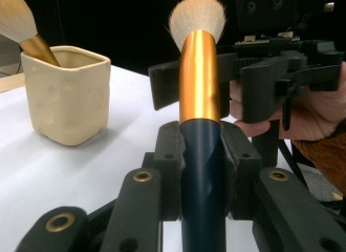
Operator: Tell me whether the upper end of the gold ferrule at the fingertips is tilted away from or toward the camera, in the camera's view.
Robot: Away
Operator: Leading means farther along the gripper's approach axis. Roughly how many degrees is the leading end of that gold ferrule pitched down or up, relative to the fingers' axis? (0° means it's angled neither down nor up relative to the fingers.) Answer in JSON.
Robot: {"direction": "up", "degrees": 54}
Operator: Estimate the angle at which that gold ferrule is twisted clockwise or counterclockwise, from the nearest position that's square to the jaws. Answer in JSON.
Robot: {"direction": "counterclockwise", "degrees": 1}
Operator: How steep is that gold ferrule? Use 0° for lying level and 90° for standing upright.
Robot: 40 degrees
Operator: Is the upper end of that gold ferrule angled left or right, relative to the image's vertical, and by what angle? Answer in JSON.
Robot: {"direction": "left", "degrees": 3}
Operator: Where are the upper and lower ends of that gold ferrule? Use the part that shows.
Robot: 197,30 and 202,123
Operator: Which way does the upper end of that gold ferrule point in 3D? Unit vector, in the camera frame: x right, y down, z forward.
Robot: [-0.01, -0.95, 0.32]
